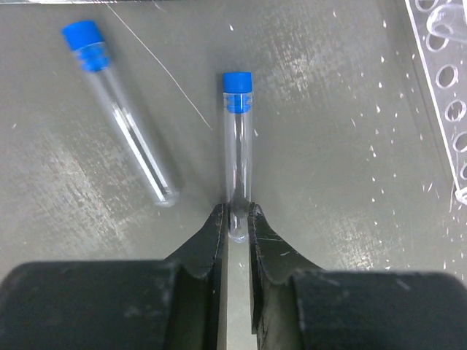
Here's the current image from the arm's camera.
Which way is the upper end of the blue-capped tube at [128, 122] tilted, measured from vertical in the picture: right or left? left
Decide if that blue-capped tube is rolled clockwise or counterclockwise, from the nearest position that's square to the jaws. counterclockwise
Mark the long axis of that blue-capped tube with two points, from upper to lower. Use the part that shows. [73, 23] and [173, 204]
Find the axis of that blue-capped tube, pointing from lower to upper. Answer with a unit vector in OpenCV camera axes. (-0.37, -0.85, -0.37)
